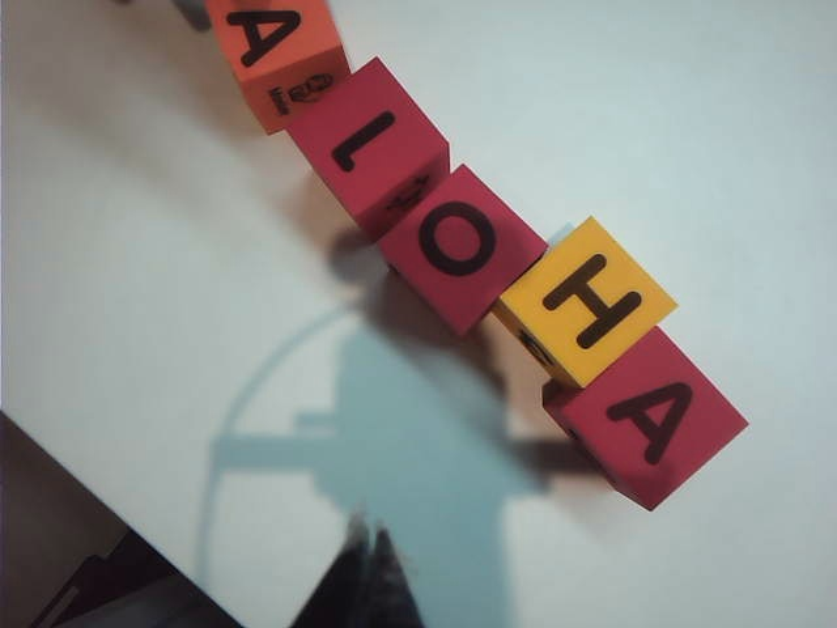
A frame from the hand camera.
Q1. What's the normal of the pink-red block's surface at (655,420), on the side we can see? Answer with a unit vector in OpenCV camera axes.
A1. (-0.05, -0.12, -0.99)

